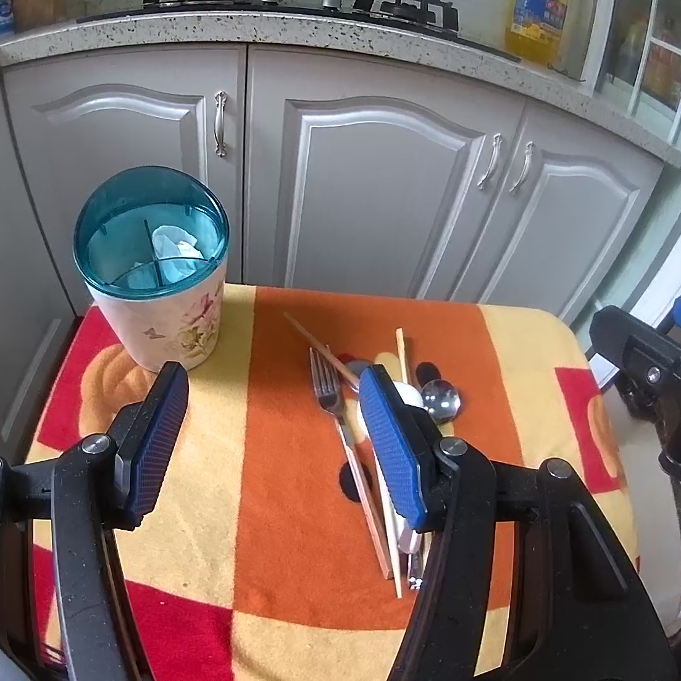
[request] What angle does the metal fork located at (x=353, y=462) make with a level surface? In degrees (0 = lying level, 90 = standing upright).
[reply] 2 degrees.
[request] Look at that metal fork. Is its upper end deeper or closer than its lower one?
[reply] Deeper.
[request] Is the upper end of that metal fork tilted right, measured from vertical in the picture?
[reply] No.
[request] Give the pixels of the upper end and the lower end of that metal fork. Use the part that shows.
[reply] (x=313, y=346) and (x=391, y=576)
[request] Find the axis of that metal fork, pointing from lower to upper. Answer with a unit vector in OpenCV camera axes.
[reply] (-0.32, -0.76, 0.56)
